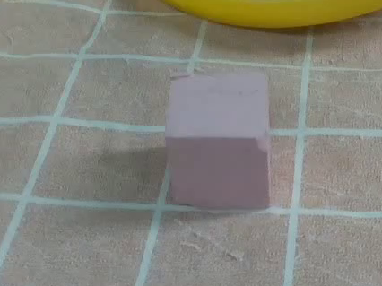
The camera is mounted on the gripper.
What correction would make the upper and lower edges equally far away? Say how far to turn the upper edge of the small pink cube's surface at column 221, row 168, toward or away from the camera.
turn it away from the camera by 46°

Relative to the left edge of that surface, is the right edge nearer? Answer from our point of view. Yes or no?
yes

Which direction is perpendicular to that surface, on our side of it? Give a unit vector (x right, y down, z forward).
[-0.13, 0.69, -0.71]

